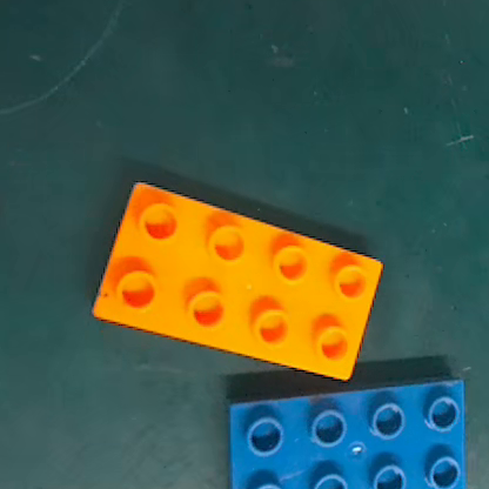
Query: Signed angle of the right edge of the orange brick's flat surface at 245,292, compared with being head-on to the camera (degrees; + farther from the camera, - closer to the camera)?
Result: 4
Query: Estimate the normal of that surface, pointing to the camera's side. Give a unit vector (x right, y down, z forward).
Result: [0.07, -0.01, -1.00]
